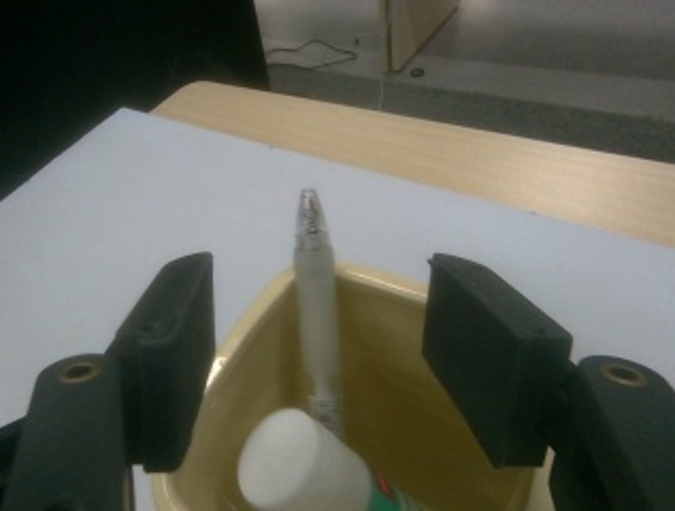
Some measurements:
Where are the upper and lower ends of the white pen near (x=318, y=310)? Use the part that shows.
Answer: (x=308, y=190) and (x=329, y=438)
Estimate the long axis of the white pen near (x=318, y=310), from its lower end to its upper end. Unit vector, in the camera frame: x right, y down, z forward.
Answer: [-0.06, -0.94, -0.33]
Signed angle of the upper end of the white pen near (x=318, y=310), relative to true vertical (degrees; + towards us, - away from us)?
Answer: -28
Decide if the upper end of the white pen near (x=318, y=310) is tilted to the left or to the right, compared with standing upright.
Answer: to the right
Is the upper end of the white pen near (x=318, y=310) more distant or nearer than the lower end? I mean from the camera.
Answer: nearer
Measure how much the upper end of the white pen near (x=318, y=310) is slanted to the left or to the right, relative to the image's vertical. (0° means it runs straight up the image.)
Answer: to the left by 5°
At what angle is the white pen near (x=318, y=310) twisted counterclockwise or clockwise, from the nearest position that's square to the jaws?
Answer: counterclockwise by 7°
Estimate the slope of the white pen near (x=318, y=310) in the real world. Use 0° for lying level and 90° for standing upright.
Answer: 61°
